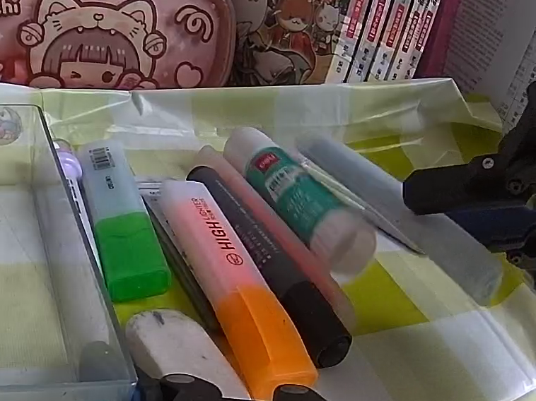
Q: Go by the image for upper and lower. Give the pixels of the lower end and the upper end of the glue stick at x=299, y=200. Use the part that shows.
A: x=364, y=268 and x=231, y=135
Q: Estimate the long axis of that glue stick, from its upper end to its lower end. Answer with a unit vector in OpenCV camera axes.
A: x=0.55, y=0.54, z=-0.63
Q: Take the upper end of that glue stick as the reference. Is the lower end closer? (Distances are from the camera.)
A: yes
